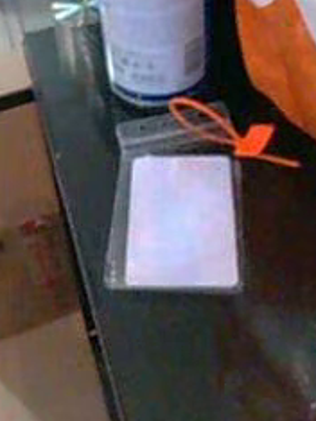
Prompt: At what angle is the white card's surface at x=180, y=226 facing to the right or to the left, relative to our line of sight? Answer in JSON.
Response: {"direction": "left", "degrees": 1}

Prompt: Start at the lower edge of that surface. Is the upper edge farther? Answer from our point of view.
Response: Yes

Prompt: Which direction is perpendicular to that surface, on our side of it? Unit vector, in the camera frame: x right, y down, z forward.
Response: [-0.04, -0.61, -0.79]

